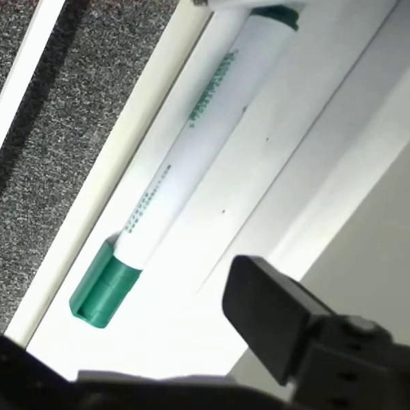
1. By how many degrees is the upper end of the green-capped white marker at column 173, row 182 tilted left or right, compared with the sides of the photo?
Right by 33°.
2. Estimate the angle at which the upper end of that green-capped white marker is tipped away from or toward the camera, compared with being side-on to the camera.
Toward by 5°.
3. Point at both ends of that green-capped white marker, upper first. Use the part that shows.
column 285, row 7 and column 84, row 321
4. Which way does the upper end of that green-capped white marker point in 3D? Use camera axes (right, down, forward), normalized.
(0.51, -0.85, -0.08)
